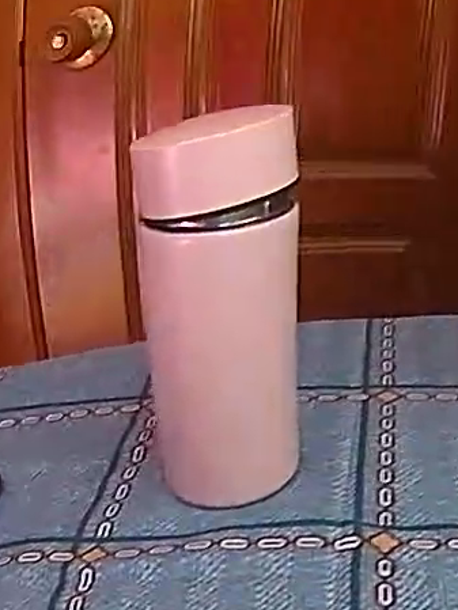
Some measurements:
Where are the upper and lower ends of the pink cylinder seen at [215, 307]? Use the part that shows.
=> [219, 109] and [227, 506]
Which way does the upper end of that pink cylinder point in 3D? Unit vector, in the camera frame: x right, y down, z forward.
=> [-0.05, -0.92, -0.38]
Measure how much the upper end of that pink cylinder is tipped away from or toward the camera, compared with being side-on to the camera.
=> 24 degrees toward
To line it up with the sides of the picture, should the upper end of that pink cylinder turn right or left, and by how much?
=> turn it 1 degree right
